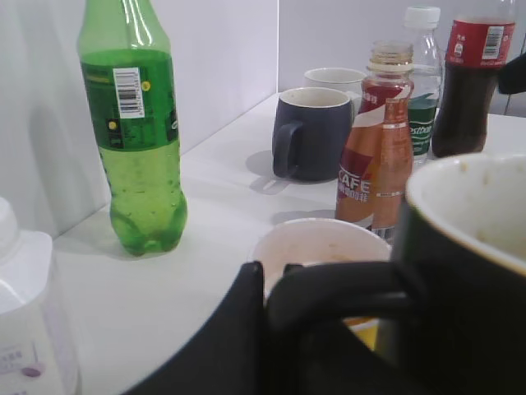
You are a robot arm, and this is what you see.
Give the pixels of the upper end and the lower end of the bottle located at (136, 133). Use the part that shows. (120, 0) and (151, 253)
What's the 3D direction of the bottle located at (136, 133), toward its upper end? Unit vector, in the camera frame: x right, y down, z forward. x=0.01, y=-0.91, z=-0.42
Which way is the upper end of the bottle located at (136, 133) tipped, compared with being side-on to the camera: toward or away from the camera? toward
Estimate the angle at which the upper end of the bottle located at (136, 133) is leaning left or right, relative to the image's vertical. 7° left
